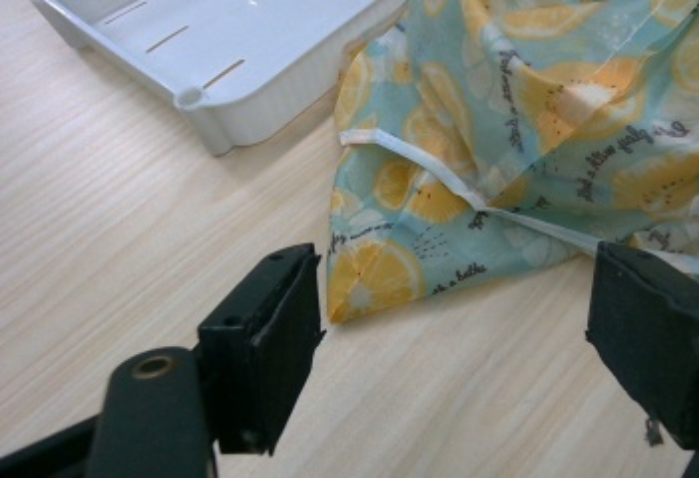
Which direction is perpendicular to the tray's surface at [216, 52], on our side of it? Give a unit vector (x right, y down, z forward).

[-0.17, -0.51, -0.84]

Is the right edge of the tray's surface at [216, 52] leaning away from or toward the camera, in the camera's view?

toward the camera

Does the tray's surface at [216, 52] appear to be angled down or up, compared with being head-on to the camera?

up

